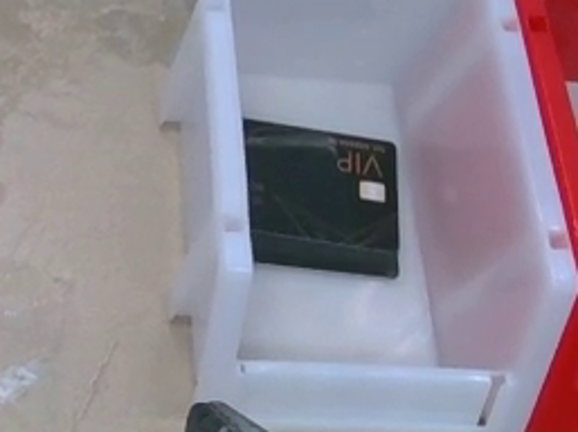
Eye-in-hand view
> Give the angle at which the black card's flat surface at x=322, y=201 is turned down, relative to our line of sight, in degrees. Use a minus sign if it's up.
-29
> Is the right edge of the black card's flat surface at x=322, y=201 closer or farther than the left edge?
Farther
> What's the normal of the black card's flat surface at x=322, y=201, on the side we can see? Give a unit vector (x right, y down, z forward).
x=0.32, y=-0.44, z=-0.84
